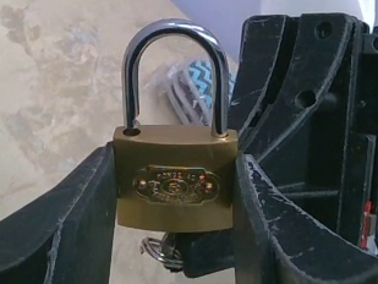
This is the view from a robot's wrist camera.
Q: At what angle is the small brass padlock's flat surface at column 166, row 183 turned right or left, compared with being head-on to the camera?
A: left by 7°
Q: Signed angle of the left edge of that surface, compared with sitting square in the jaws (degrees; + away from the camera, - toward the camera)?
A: 3
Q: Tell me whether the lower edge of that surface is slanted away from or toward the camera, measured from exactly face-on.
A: away from the camera
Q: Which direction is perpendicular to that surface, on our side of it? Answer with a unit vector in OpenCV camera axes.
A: (-0.06, 0.44, -0.90)
